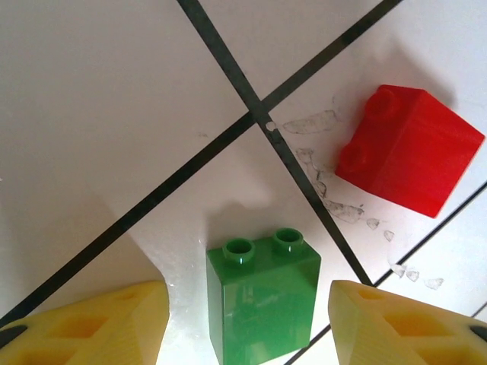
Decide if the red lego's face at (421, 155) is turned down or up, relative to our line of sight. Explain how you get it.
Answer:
Normal (right, down, forward): (0.37, 0.35, -0.86)
Result: Down
